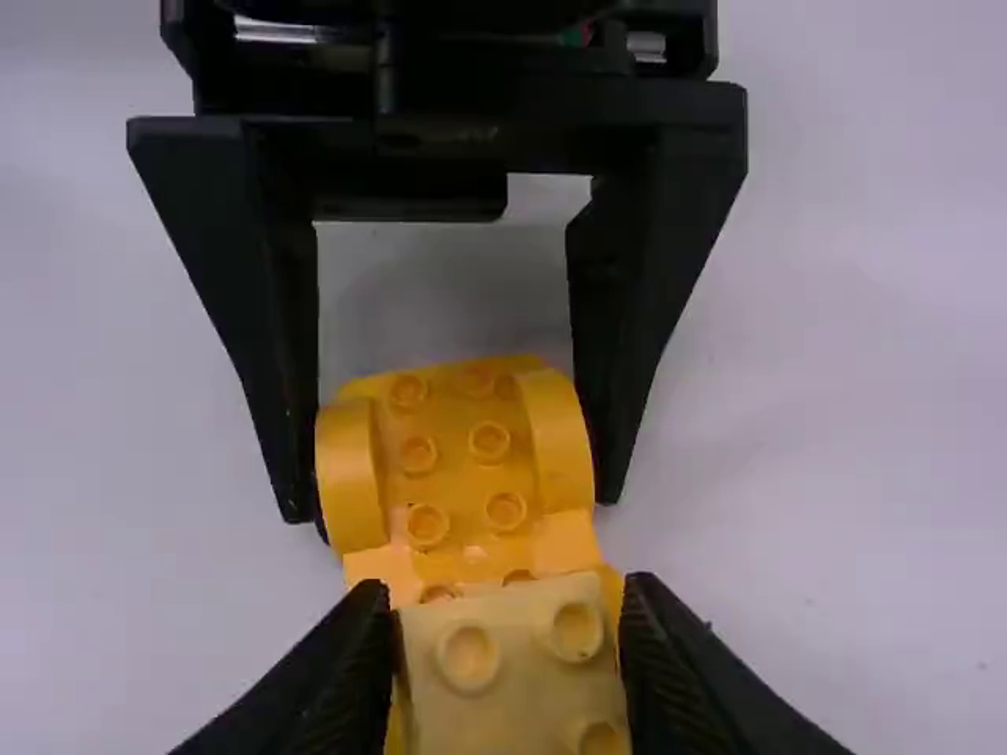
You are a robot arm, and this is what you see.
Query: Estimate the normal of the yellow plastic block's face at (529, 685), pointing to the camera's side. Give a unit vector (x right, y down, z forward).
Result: (0.16, -0.34, -0.93)
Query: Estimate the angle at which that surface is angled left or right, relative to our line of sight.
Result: 12° right.
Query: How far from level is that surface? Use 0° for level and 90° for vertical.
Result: 14°.
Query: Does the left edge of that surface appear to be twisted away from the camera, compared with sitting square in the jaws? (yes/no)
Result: No.
